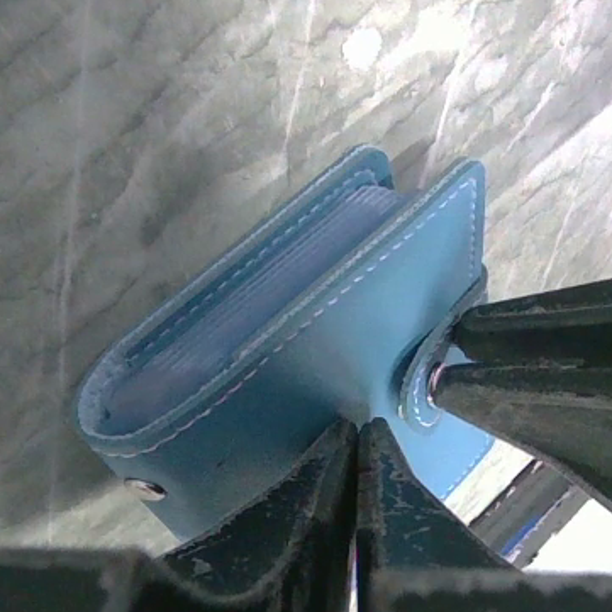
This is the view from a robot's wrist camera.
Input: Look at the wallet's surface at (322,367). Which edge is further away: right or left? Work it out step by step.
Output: Normal (right, down, forward): [0.65, 0.48, -0.59]
Result: right
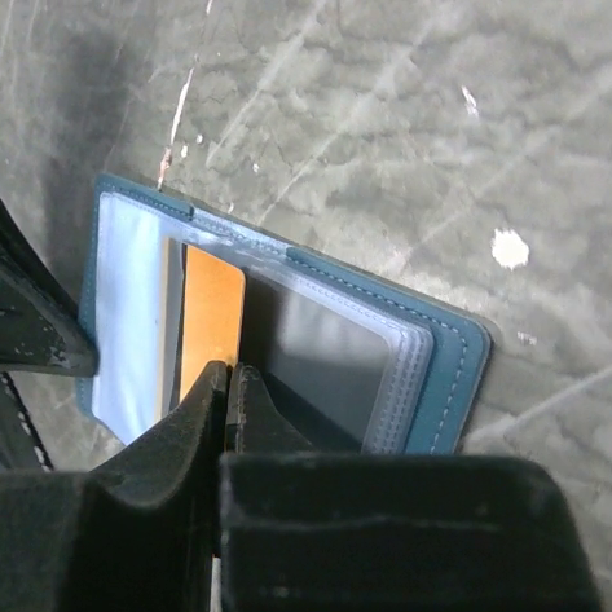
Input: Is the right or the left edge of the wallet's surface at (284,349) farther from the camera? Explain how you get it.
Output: Normal (right, down, forward): [-0.68, 0.12, -0.73]
Result: left
